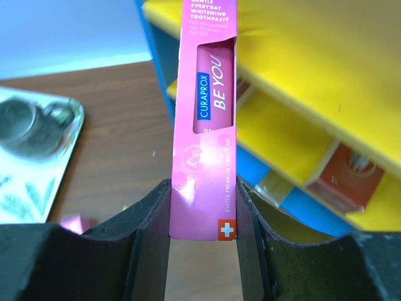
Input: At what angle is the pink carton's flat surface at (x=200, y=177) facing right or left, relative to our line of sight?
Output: 3 deg left
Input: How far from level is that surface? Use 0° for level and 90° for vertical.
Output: 8 deg
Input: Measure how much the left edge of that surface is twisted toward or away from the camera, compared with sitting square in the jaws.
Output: 2 deg away
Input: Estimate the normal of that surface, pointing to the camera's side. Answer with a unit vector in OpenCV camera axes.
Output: (-0.05, -0.23, -0.97)
